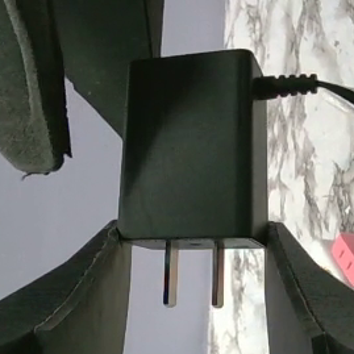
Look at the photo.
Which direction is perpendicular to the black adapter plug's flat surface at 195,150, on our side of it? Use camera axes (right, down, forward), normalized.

x=-0.35, y=-0.22, z=-0.91

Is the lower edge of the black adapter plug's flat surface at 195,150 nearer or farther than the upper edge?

Nearer.

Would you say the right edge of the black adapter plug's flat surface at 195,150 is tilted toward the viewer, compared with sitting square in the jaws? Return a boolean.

True

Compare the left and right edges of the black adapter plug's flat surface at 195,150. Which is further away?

The left edge.

